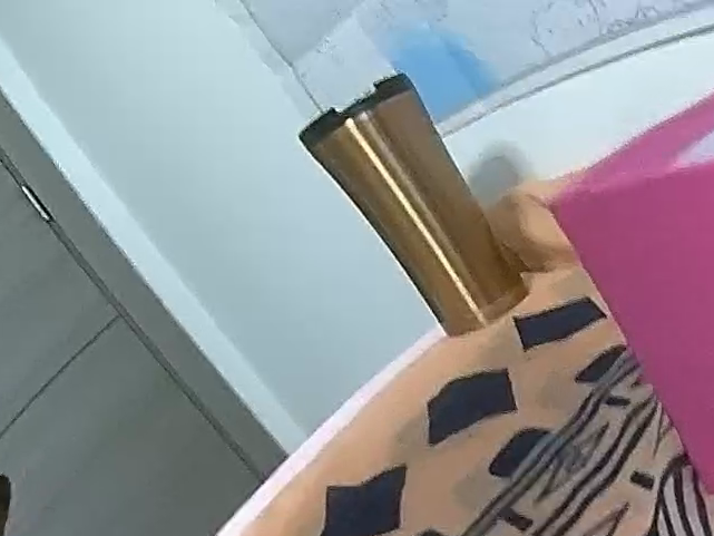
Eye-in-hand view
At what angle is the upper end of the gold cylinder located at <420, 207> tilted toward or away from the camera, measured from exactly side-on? 8° toward
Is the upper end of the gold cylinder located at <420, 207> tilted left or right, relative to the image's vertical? left
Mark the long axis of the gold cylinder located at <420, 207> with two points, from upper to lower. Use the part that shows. <341, 102> and <497, 318>
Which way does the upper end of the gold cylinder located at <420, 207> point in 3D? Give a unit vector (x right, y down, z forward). [-0.60, -0.79, -0.15]
